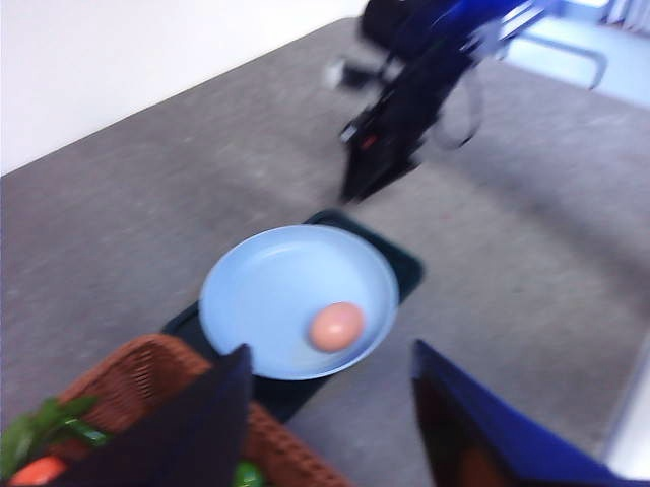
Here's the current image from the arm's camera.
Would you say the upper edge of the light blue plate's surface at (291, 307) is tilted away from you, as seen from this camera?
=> yes
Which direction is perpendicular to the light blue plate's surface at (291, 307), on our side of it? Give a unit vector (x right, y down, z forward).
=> (-0.01, -0.69, -0.72)
